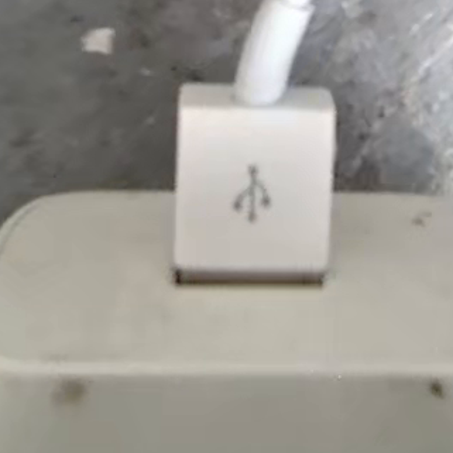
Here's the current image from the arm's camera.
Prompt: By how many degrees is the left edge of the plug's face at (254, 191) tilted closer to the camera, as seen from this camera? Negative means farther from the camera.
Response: 3

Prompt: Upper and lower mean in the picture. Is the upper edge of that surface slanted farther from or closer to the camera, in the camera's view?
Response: closer

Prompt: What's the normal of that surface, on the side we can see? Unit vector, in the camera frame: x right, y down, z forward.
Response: (0.02, 0.43, -0.90)

